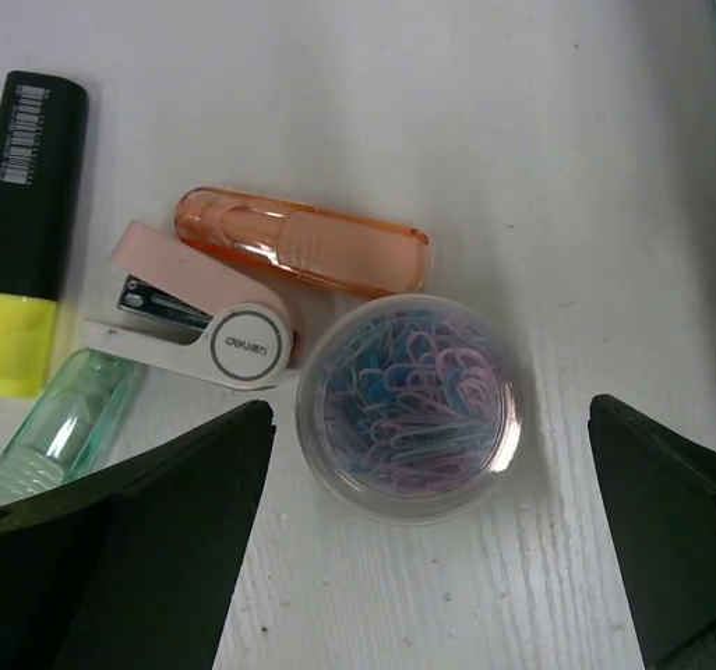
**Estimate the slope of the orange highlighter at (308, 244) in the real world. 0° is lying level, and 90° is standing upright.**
2 deg.

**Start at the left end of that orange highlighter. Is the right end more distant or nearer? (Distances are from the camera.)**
Nearer.

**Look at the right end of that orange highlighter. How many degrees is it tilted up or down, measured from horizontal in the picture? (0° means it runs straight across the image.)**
Down by 14 deg.

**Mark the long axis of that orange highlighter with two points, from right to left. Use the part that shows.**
(427, 273) and (175, 212)

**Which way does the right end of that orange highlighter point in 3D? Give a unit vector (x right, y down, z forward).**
[0.96, 0.24, -0.14]

